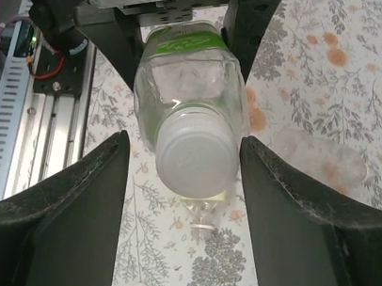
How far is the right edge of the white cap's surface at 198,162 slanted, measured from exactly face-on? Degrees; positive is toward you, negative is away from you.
-4

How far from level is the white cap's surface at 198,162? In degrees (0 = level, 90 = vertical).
48°.

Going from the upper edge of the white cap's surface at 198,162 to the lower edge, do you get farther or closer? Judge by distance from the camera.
Farther.

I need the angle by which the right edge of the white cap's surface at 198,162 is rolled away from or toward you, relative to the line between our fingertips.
3° away from me.

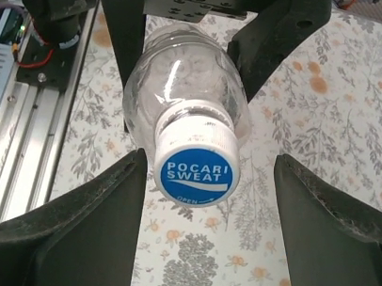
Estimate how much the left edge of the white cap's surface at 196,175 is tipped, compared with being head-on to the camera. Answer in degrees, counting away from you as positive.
0

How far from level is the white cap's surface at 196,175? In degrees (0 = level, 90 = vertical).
60°.

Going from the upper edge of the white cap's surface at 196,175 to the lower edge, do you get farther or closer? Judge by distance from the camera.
Farther.

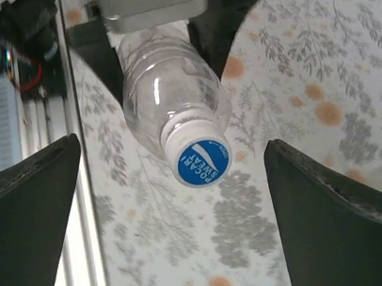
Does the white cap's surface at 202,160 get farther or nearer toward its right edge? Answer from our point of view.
Farther.

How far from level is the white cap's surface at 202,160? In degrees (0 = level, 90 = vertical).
48°.

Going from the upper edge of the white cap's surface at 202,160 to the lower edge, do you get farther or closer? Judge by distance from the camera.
Farther.

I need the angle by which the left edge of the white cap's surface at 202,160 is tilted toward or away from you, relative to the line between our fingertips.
13° toward me.

